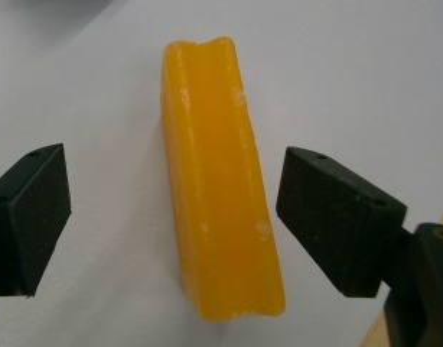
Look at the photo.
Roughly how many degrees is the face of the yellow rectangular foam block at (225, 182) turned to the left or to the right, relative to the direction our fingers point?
4 degrees left
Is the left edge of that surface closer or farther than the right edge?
closer
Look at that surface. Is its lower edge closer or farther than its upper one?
closer
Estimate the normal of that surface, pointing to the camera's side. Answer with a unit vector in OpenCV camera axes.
[0.15, -0.20, -0.97]
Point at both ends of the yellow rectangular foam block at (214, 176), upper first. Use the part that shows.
(193, 38) and (236, 319)
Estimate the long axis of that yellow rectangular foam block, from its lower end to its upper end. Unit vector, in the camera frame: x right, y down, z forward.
[-0.15, -0.97, 0.17]
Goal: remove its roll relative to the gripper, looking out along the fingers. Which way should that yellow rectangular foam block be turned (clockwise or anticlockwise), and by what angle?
turn it 7 degrees clockwise
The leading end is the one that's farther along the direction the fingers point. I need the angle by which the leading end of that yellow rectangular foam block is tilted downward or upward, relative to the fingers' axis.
61 degrees up
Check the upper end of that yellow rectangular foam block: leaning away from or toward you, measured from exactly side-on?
away
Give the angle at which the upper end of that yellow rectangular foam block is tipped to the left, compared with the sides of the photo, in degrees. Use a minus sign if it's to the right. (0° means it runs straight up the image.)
9
